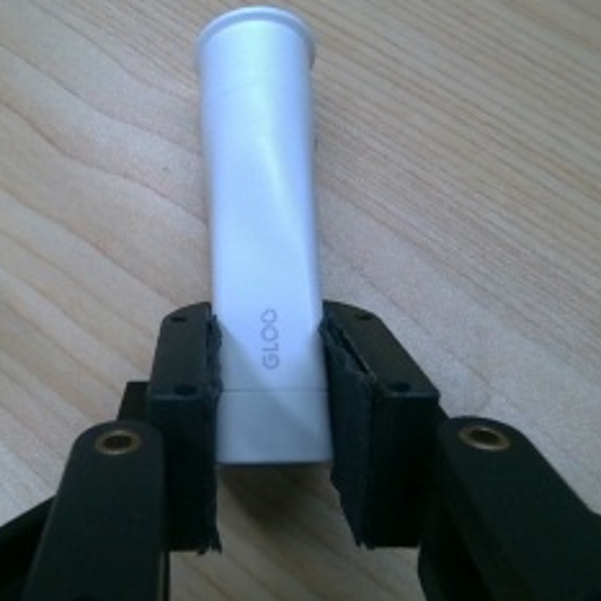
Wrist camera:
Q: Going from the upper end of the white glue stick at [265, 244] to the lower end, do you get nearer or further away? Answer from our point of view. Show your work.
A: Ends: lower [272, 462]; upper [256, 8]
Axis, upper to lower (right, down, forward): x=0.05, y=0.98, z=-0.17
Result: Nearer
